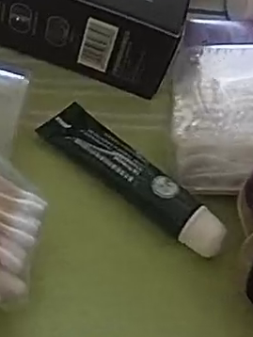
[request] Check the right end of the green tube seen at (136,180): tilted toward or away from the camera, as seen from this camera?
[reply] toward the camera
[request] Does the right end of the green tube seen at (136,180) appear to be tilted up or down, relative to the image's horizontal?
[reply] down
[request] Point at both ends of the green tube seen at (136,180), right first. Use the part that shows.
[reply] (221,251) and (47,111)
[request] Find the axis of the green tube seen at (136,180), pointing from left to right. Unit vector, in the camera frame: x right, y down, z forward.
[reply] [0.75, 0.58, -0.32]
